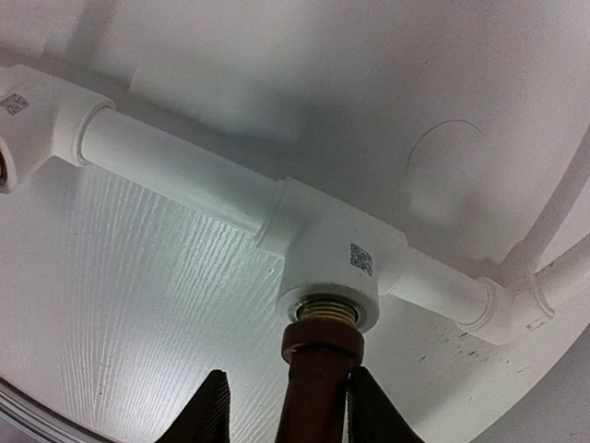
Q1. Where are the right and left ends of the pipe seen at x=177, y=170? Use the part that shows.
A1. x=267, y=212 and x=86, y=128

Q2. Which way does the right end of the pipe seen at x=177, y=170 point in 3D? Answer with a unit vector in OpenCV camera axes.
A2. x=0.89, y=0.42, z=0.17

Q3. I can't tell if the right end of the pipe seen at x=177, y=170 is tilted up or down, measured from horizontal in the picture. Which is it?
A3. Down.

